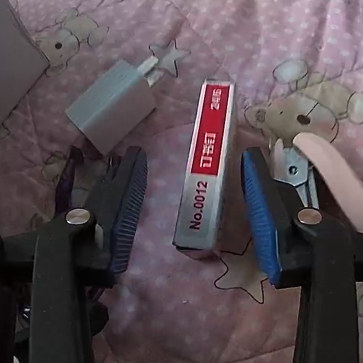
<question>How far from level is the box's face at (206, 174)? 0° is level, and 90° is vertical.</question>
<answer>3 degrees.</answer>
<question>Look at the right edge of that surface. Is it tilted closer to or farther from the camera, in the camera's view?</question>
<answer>Closer to the camera.</answer>
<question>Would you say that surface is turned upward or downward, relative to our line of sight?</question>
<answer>Upward.</answer>
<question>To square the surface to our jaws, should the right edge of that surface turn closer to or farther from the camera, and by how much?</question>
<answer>Turn it farther from the camera by 12 degrees.</answer>
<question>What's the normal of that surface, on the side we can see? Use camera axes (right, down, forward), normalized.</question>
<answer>x=-0.24, y=-0.30, z=-0.92</answer>
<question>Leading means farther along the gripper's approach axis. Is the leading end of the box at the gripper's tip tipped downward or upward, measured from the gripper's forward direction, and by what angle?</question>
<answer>Upward by 39 degrees.</answer>
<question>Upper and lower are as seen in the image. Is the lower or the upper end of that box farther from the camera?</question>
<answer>The upper end.</answer>
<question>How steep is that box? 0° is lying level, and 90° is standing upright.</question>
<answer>0 degrees.</answer>
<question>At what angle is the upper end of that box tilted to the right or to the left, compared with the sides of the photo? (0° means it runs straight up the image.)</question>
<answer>To the right by 7 degrees.</answer>
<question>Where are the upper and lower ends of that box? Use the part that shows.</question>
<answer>(218, 81) and (195, 257)</answer>
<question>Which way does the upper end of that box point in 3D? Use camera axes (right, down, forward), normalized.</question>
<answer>x=0.15, y=-0.95, z=0.27</answer>
